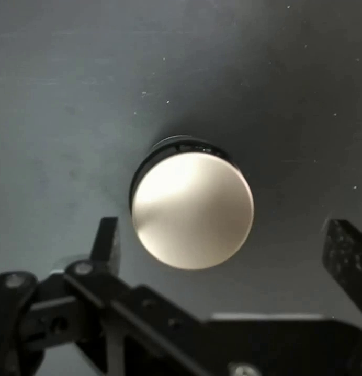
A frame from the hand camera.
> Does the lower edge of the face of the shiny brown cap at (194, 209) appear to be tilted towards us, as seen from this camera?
no
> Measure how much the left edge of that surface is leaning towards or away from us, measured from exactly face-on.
towards by 4 degrees
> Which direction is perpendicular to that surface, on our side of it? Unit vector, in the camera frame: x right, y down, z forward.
[0.03, 0.29, -0.96]
